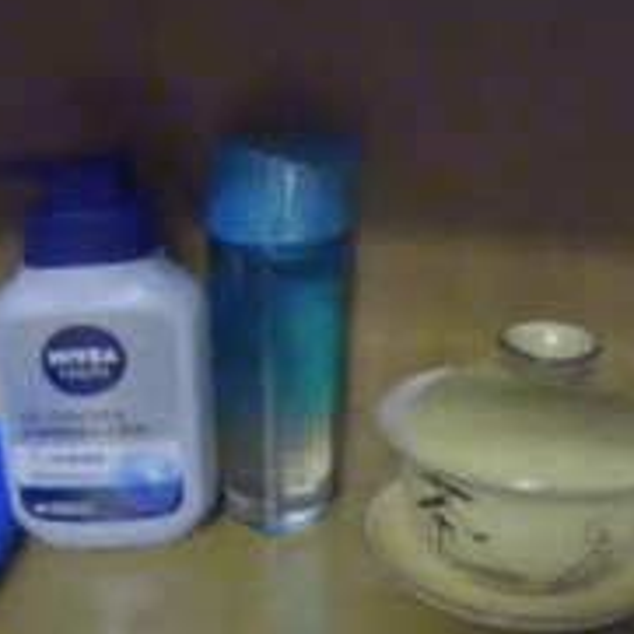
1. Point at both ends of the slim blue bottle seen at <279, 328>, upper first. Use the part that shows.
<286, 127> and <278, 534>
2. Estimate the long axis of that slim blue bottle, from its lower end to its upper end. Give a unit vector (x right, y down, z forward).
(0.02, -0.91, -0.41)
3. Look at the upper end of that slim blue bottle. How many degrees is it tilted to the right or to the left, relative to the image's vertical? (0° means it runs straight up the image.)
Right by 1°.
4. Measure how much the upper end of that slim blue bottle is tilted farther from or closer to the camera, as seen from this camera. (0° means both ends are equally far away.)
Closer by 26°.
